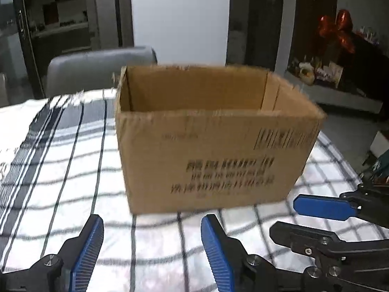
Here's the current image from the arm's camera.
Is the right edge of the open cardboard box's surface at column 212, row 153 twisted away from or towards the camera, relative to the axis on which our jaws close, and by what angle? 2° away from the camera.
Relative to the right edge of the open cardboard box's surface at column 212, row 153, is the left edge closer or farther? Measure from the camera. Closer.
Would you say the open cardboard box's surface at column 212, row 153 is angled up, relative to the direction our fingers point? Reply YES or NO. NO
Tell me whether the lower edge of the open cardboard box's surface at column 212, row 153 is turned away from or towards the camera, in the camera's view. Away from the camera.
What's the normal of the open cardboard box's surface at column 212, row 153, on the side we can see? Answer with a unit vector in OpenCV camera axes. [0.18, 0.62, -0.76]
